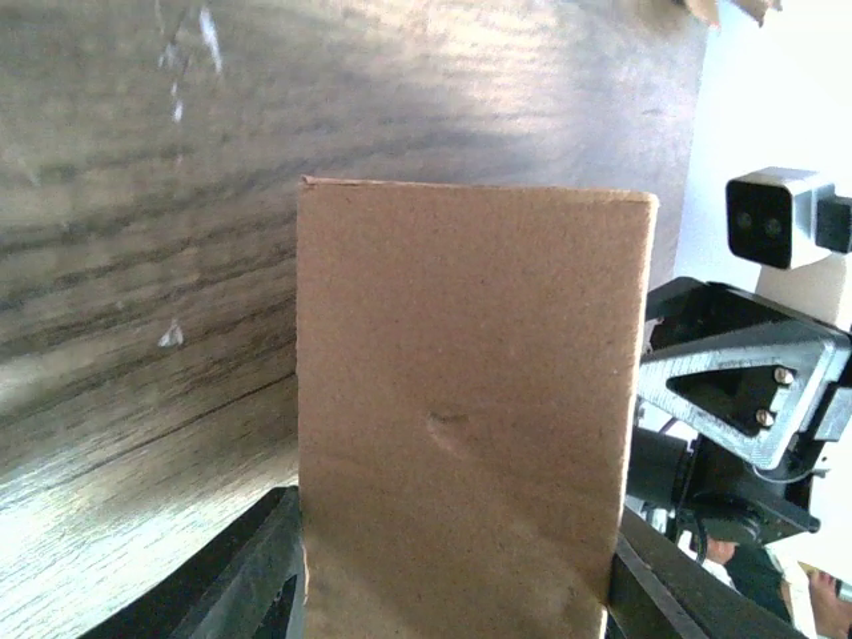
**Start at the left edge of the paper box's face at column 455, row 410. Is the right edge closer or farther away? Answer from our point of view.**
Closer.

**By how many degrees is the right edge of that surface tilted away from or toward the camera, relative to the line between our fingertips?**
11° toward the camera.

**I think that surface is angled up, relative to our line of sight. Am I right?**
No.

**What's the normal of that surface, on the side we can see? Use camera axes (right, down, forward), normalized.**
(-0.21, 0.17, -0.96)

